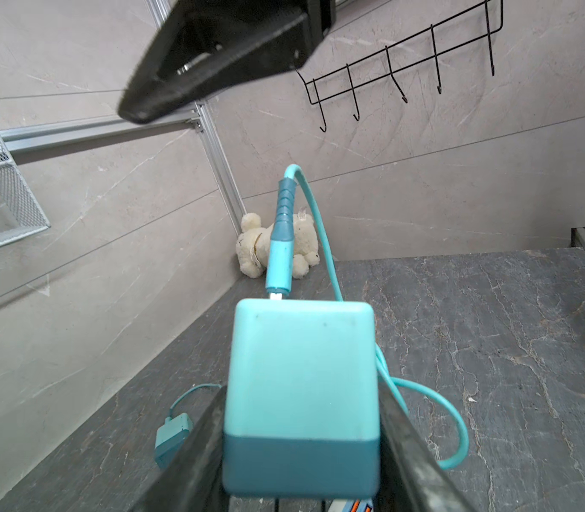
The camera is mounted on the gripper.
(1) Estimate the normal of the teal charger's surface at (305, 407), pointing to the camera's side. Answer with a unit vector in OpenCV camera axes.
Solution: (-0.06, -0.21, -0.98)
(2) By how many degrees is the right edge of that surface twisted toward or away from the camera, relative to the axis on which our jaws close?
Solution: 2 degrees toward
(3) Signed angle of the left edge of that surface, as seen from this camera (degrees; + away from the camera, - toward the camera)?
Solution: 1
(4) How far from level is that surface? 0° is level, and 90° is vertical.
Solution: 56 degrees
